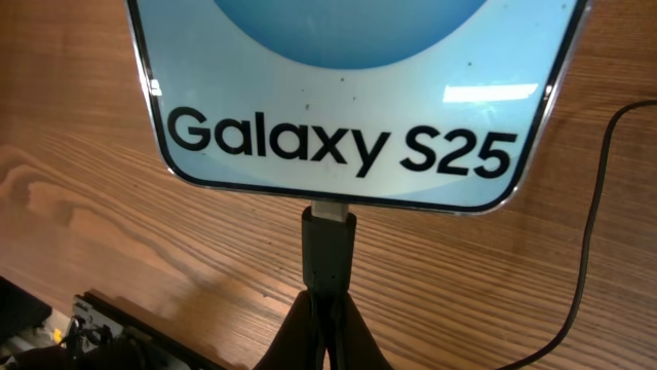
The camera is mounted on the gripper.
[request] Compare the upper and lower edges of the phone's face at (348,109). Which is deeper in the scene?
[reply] lower
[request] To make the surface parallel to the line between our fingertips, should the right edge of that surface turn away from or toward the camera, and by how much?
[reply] turn it away from the camera by 7°
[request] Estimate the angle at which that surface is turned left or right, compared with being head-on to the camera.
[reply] left by 4°
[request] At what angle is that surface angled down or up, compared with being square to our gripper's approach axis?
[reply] down by 2°
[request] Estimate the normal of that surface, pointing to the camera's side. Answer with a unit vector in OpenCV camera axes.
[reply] [-0.12, 0.45, -0.89]
